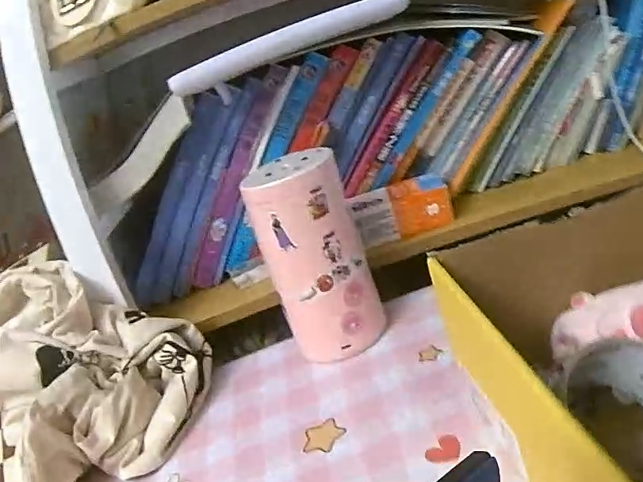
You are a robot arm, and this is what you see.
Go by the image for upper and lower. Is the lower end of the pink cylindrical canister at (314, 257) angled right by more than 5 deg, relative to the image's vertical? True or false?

true

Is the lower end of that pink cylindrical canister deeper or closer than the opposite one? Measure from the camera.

deeper

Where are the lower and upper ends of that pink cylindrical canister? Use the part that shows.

(350, 356) and (284, 156)

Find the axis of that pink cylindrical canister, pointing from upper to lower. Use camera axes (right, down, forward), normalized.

(0.31, 0.89, 0.33)

